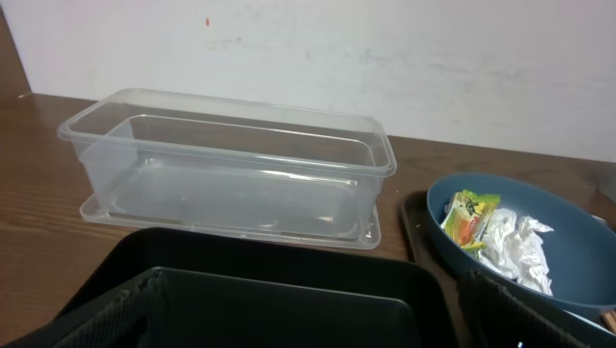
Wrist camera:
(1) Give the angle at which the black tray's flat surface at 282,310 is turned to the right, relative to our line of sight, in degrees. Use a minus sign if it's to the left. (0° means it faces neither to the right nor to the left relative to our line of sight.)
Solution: 4
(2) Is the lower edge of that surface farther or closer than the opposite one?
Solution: Closer
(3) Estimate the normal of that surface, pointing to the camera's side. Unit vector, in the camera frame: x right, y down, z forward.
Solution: [0.11, -0.84, -0.52]
